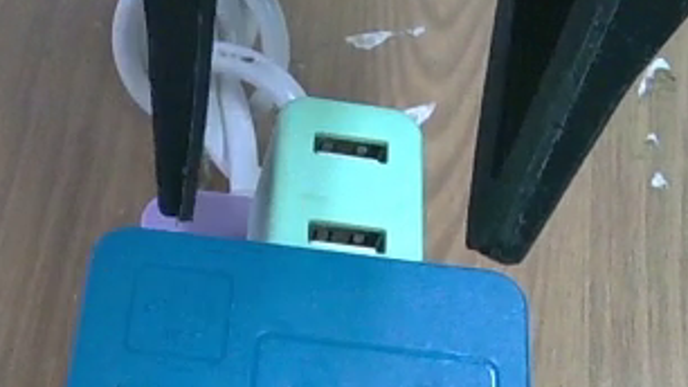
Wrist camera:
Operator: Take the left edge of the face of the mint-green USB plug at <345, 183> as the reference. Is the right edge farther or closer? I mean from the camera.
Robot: Farther
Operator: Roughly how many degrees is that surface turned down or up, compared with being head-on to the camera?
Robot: Up by 37 degrees
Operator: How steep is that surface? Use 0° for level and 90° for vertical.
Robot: 11 degrees
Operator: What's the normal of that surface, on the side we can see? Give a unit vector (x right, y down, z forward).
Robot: [0.19, -0.59, -0.79]
